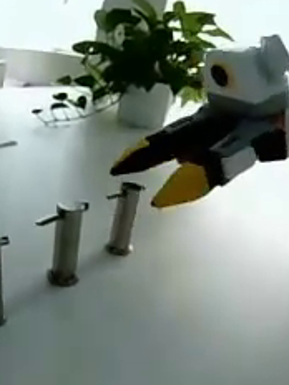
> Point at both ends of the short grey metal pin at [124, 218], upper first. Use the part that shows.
[131, 182] and [117, 255]
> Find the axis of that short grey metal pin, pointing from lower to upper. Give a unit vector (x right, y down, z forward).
[0.21, -0.94, -0.26]
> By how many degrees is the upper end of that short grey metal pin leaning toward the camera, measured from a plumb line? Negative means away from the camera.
-5
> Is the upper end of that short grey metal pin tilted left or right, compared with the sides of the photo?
right
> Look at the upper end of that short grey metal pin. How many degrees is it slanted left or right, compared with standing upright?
left by 1°
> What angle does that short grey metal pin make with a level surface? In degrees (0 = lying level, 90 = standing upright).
85°
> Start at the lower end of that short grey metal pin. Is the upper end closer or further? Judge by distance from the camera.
closer
